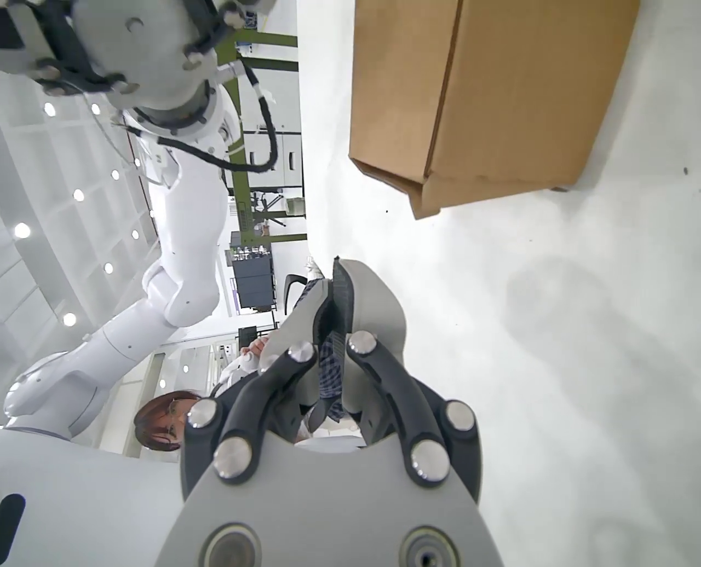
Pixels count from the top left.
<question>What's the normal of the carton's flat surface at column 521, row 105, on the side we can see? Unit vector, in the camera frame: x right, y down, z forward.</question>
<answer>(0.29, 0.47, -0.84)</answer>
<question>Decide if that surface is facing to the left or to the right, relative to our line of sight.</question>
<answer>to the right</answer>
